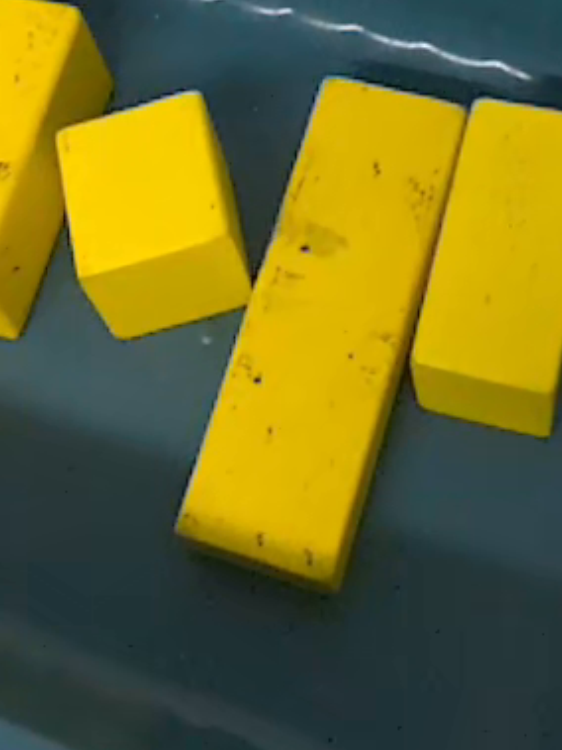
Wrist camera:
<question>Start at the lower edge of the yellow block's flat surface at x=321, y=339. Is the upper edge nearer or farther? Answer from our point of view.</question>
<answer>farther</answer>
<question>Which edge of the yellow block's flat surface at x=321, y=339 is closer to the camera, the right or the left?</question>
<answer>right</answer>
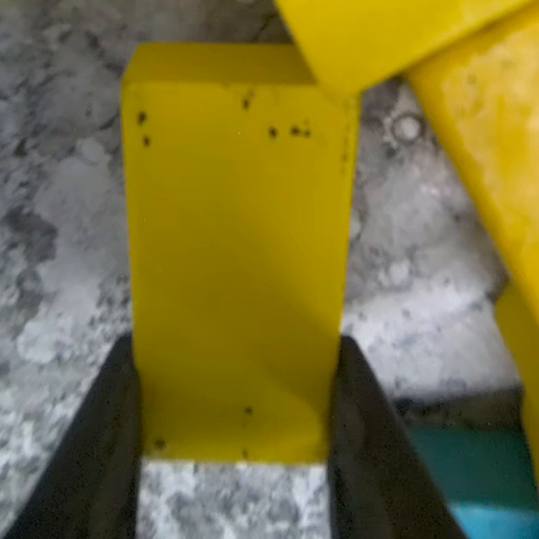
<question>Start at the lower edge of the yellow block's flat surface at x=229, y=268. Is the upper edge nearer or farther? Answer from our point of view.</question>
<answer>nearer</answer>
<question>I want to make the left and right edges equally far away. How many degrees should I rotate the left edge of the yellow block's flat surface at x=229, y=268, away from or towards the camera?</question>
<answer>0°</answer>
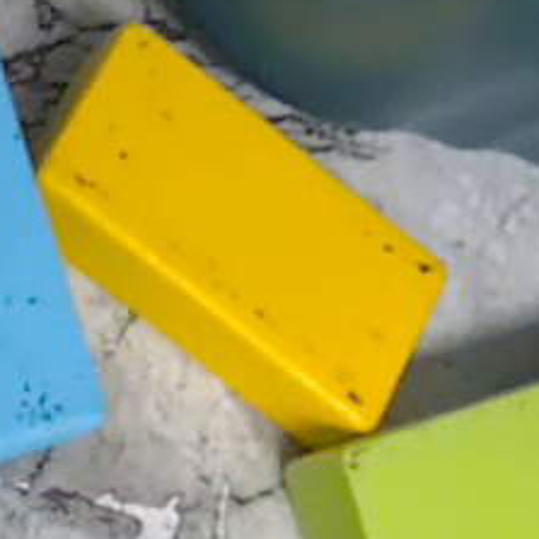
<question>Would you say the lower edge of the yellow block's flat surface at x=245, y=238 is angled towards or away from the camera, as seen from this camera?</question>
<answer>towards</answer>
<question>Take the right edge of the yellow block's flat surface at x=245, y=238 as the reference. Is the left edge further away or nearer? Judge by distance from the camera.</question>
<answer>nearer</answer>
